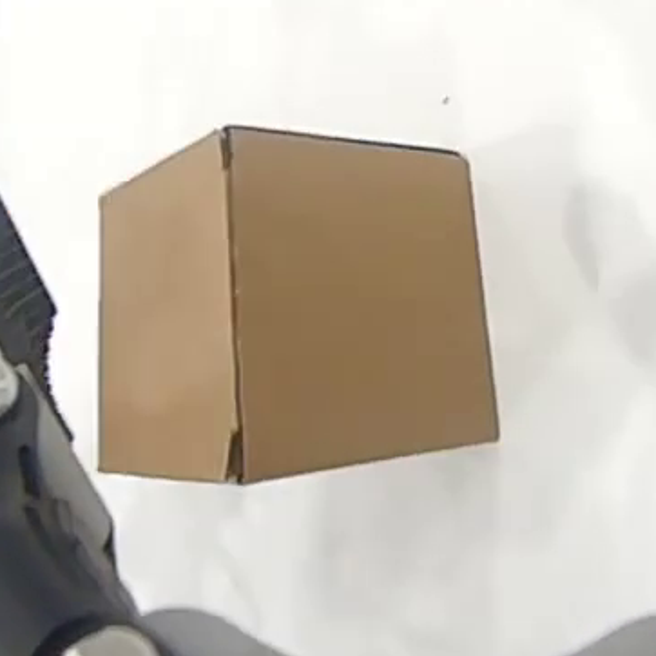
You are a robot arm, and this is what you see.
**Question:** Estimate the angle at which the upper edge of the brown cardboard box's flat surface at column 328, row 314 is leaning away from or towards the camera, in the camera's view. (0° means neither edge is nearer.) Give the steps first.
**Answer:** Normal (right, down, forward): [0.54, -0.07, -0.84]
Result: away by 6°

